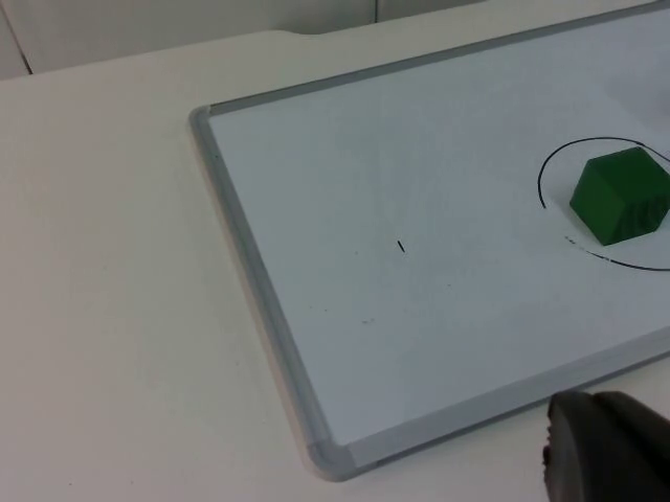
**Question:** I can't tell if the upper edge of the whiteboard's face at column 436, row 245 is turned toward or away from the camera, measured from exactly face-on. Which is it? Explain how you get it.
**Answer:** Normal (right, down, forward): [-0.02, -0.66, -0.75]
Result: Away

